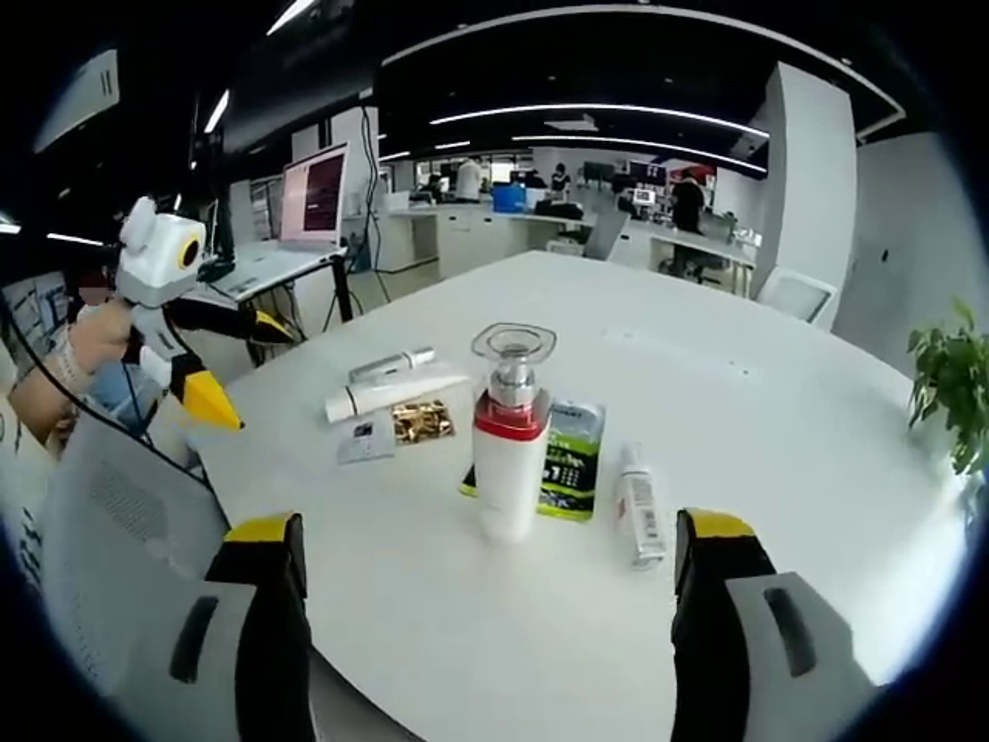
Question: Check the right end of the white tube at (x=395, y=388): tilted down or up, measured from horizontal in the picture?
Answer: up

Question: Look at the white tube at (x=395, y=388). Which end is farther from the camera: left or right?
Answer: right

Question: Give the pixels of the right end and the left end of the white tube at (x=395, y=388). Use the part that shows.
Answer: (x=465, y=367) and (x=325, y=410)

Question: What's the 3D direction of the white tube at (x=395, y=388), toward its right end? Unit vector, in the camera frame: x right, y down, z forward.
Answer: [0.80, -0.26, 0.54]

